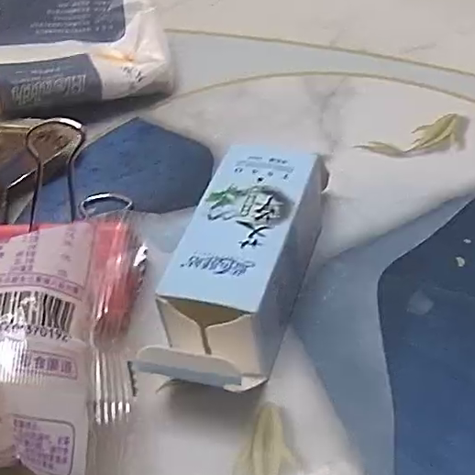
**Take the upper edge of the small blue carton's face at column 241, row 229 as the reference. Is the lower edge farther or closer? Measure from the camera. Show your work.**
Normal (right, down, forward): x=-0.09, y=-0.70, z=-0.70
Result: closer

